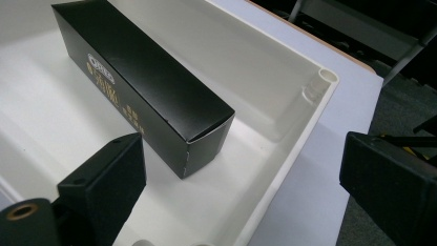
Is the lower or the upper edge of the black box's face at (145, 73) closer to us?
The lower edge
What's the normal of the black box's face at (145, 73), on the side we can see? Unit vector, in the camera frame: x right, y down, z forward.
(0.21, -0.60, -0.77)
